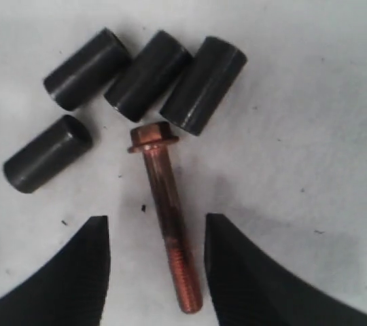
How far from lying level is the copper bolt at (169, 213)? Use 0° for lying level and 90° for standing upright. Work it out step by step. Ends: lower (193, 313); upper (149, 124)
Axis, upper to lower (right, down, forward): (0.23, 0.97, 0.06)
Up: (-0.12, 0.04, -0.99)
Result: 3 degrees
